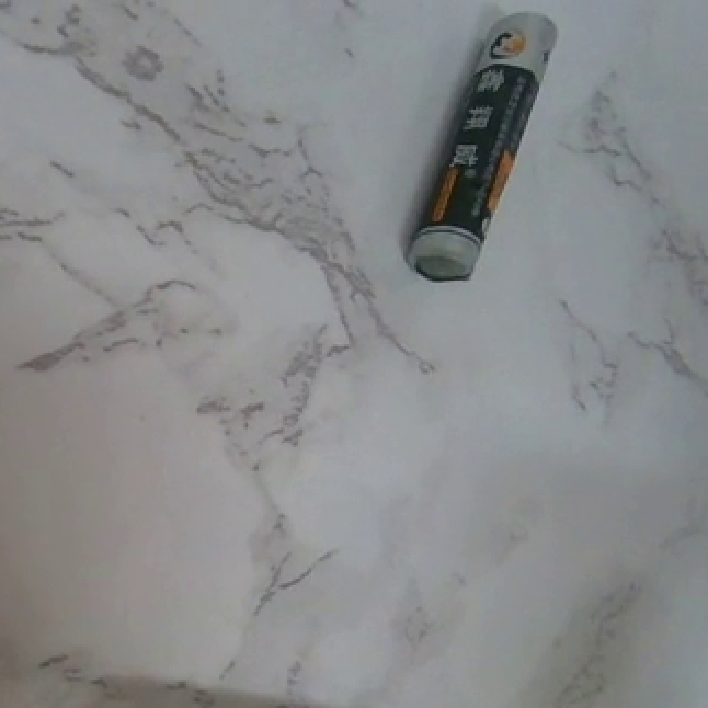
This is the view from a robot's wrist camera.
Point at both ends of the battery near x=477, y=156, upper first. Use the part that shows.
x=529, y=15 and x=433, y=280
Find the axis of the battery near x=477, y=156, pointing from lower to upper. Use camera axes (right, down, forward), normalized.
(0.28, -0.86, 0.42)
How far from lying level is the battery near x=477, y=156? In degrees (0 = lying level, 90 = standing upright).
1°
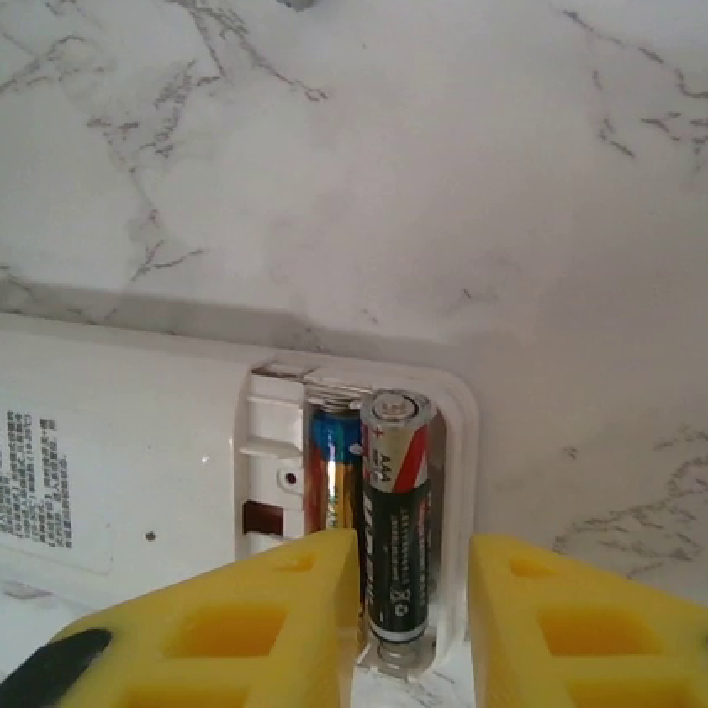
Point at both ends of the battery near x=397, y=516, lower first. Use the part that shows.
x=398, y=656 and x=396, y=391
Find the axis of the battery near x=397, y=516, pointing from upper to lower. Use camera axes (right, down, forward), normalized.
(0.02, 0.94, 0.33)
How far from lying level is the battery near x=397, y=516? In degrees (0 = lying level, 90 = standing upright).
8°
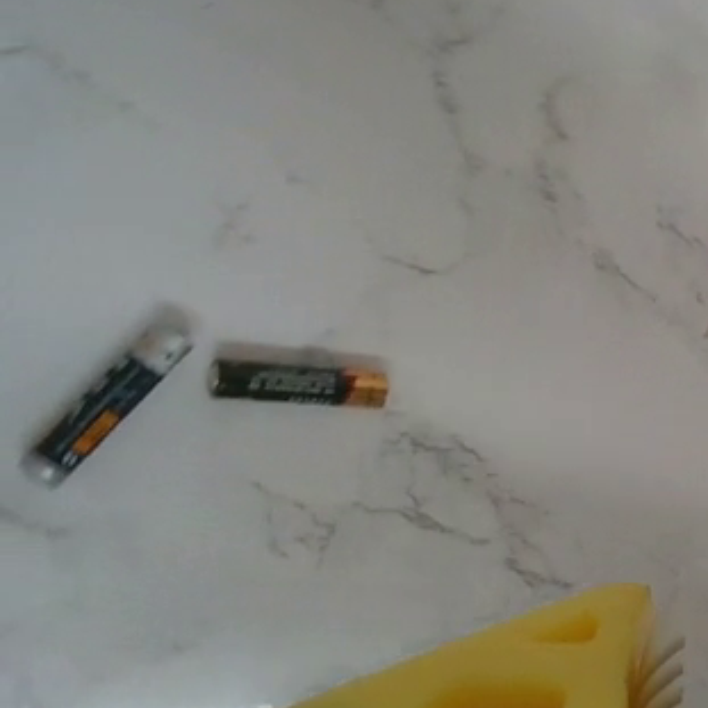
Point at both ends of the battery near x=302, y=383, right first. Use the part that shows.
x=388, y=388 and x=209, y=378
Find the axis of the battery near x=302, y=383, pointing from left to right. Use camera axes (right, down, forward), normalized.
(0.94, 0.08, 0.32)
